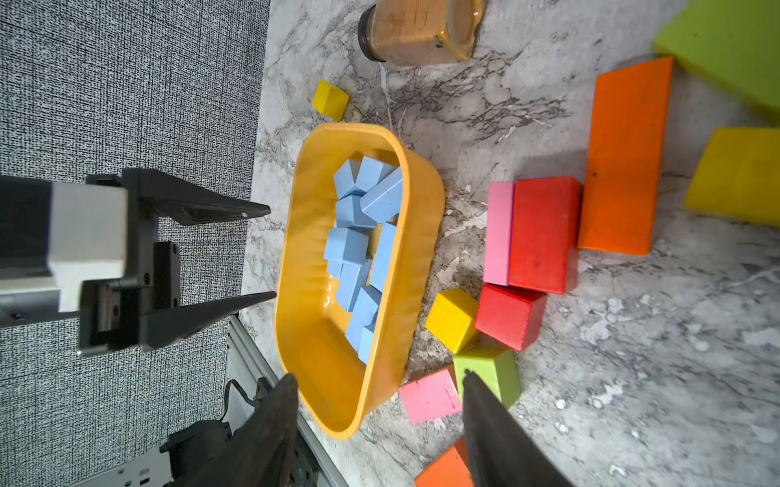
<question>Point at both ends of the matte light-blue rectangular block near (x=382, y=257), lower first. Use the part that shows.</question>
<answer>(x=375, y=290) and (x=389, y=223)</answer>
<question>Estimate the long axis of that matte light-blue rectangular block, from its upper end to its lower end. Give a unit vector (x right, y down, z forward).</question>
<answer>(-0.21, 0.89, 0.42)</answer>
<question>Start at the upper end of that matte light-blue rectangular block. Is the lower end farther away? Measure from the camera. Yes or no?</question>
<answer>Yes.</answer>
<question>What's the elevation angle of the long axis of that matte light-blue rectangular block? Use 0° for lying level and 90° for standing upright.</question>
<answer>10 degrees.</answer>
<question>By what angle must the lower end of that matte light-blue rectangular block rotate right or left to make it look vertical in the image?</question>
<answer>Turn it right by 12 degrees.</answer>
